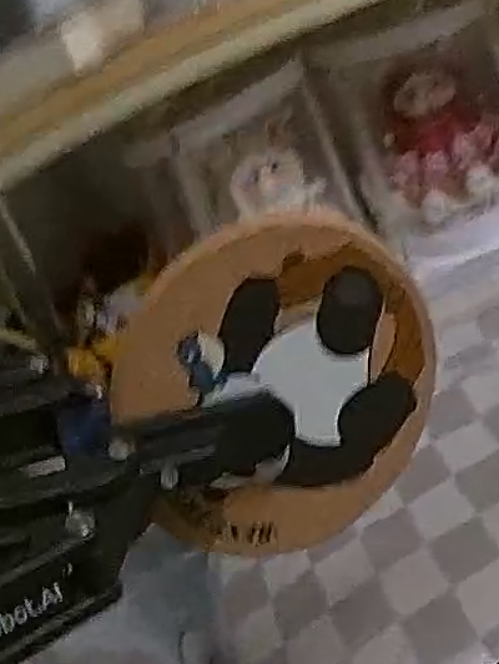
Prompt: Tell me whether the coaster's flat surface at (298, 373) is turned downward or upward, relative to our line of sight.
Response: downward

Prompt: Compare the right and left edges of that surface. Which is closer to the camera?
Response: the left edge

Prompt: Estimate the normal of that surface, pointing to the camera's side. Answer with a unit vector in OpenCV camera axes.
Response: (0.32, 0.34, -0.88)

